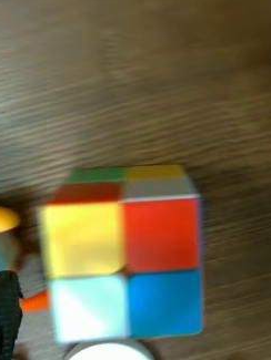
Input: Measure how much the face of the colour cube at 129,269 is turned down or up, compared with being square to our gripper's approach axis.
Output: up by 15 deg
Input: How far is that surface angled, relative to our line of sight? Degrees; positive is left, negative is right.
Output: 1
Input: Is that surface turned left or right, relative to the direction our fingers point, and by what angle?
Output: right by 3 deg
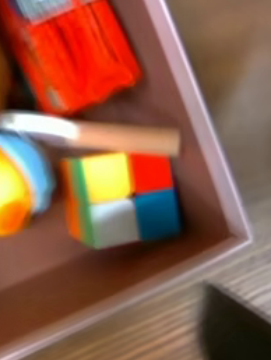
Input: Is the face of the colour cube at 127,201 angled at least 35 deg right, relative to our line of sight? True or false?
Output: false
